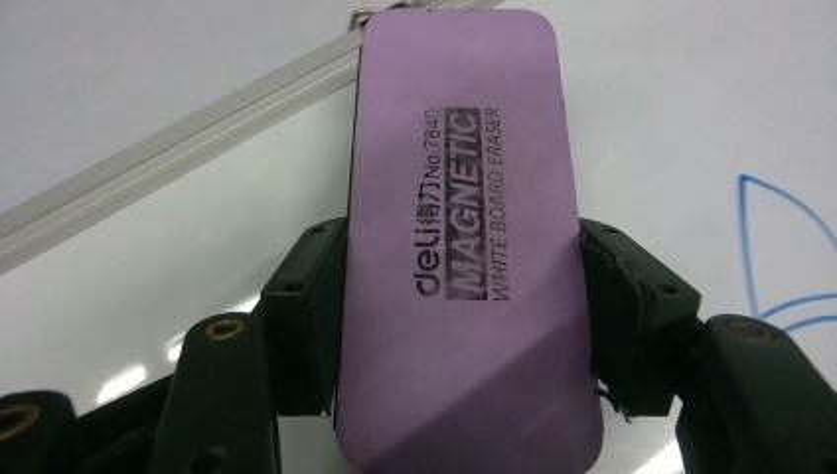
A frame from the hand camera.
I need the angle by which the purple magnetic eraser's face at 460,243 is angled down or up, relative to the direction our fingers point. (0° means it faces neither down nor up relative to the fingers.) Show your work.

Normal (right, down, forward): [-0.01, -0.31, -0.95]
Fingers: [0.00, -0.30, 0.95]
Result: 36° up

